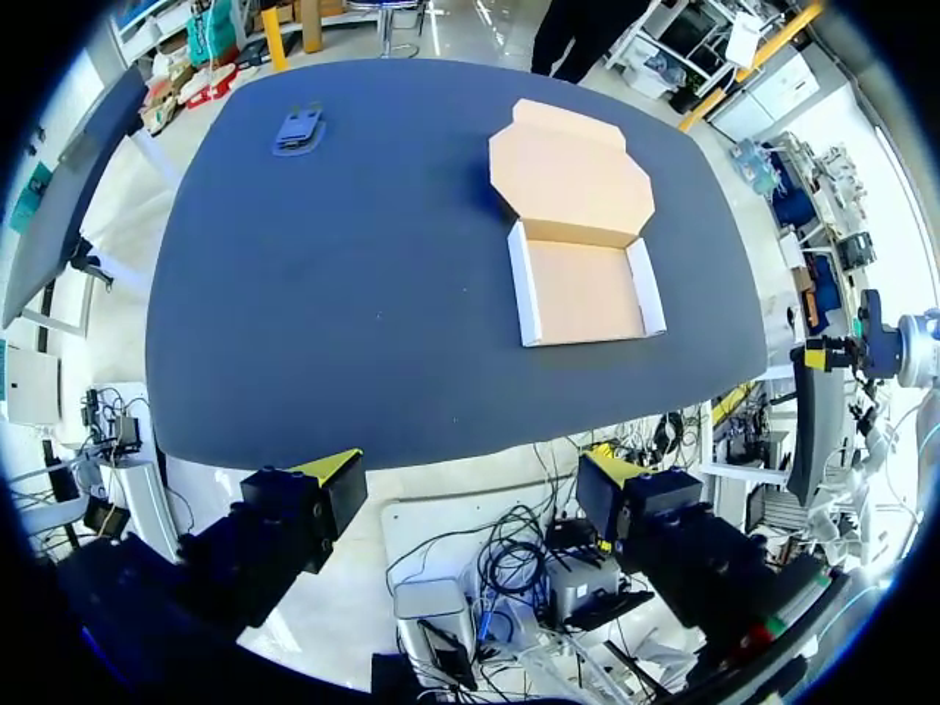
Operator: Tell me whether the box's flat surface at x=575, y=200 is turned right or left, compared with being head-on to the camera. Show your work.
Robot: Normal (right, down, forward): (0.24, 0.17, -0.96)
Result: right
